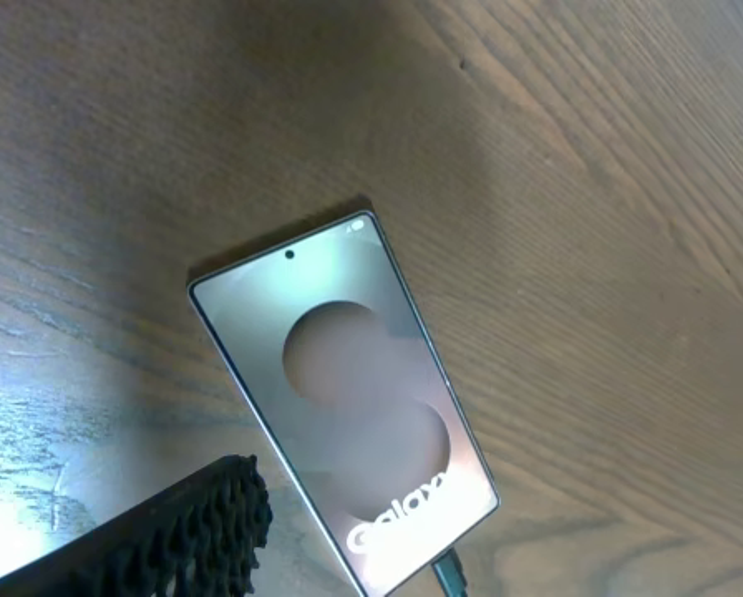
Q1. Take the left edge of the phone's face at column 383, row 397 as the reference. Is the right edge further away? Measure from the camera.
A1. Yes.

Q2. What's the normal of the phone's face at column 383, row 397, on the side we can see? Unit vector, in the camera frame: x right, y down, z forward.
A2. (0.31, 0.05, -0.95)

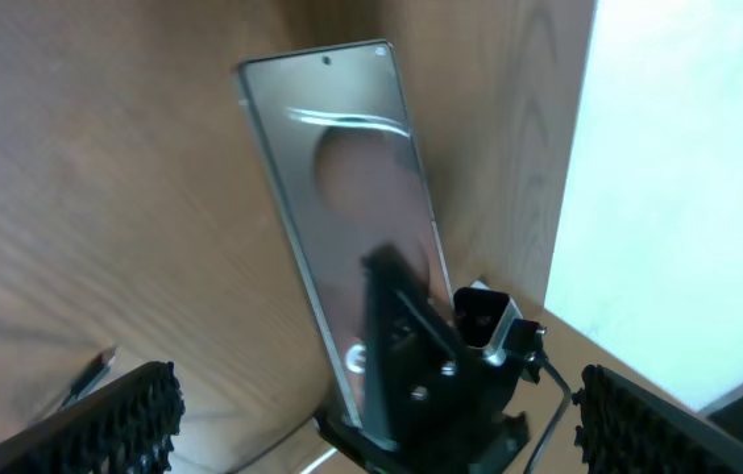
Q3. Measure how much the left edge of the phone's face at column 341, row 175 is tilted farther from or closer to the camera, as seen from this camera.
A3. 38 deg closer to the camera.

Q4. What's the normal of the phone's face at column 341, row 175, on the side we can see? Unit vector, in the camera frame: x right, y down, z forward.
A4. (0.67, 0.08, -0.74)

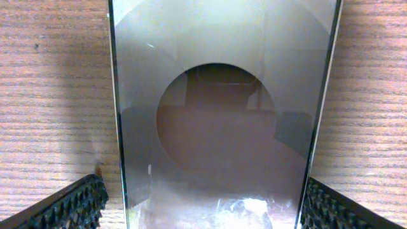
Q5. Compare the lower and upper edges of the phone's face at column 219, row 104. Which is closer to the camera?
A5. The upper edge.

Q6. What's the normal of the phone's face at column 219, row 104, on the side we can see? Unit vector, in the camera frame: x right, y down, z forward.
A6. (-0.02, 0.29, -0.96)

